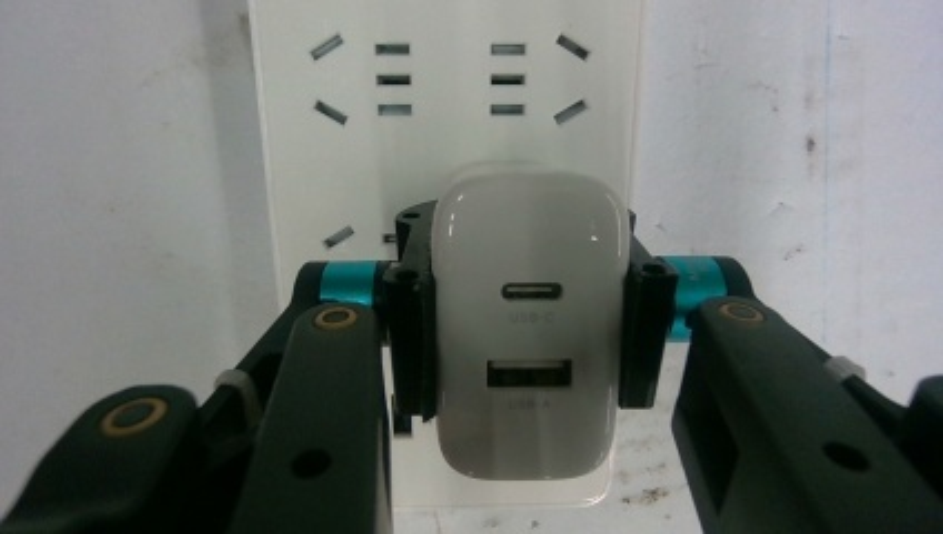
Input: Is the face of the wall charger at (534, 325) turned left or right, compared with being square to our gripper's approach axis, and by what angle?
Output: 0°
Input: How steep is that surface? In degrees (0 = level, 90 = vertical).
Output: 3°
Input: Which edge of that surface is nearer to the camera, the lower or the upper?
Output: upper
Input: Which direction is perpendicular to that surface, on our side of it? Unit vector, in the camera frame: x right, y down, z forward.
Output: x=0.00, y=0.19, z=-0.98
